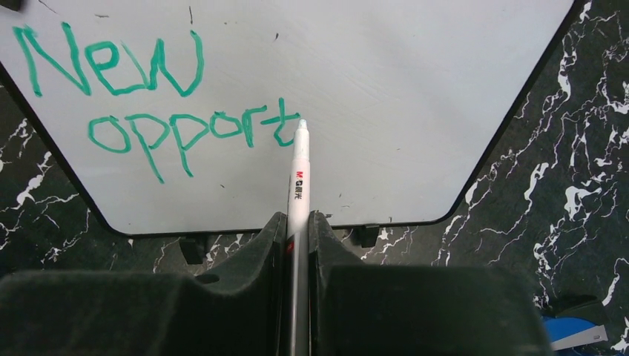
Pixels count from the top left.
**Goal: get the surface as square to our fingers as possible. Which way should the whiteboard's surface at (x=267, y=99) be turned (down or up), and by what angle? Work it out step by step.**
Normal (right, down, forward): (0.06, 0.72, -0.69)
Fingers: (-0.01, -0.76, 0.65)
Result: turn it 3° down

